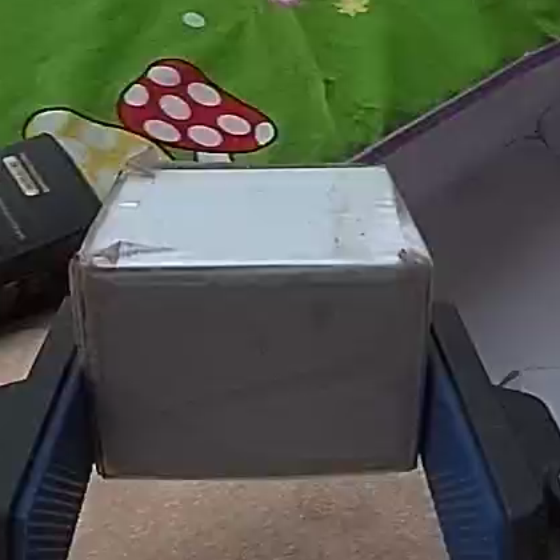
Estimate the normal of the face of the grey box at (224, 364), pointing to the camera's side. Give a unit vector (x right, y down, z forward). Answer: [0.06, 0.43, -0.90]
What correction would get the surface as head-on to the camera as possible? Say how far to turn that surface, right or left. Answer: 0°
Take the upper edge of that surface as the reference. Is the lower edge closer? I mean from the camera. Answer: Nope
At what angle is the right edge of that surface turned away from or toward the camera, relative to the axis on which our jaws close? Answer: Away from the camera by 1°
